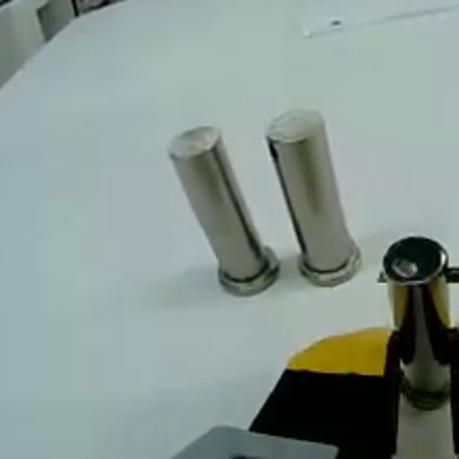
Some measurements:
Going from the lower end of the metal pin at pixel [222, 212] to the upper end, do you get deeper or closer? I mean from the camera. Closer
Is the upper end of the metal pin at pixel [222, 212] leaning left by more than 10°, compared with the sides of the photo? Yes
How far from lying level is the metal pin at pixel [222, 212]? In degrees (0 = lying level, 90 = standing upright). 89°
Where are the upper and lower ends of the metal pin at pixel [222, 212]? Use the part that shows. [188, 131] and [261, 290]
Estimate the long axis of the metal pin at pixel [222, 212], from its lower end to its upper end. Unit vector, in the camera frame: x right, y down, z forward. x=-0.34, y=-0.71, z=-0.61
